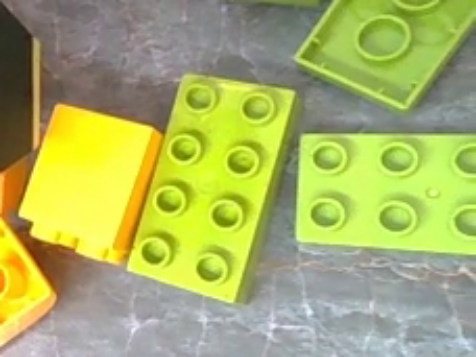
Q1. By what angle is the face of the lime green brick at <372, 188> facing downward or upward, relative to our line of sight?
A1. 9° upward.

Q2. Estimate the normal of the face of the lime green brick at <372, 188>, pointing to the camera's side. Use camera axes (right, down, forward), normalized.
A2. x=-0.18, y=-0.16, z=-0.97

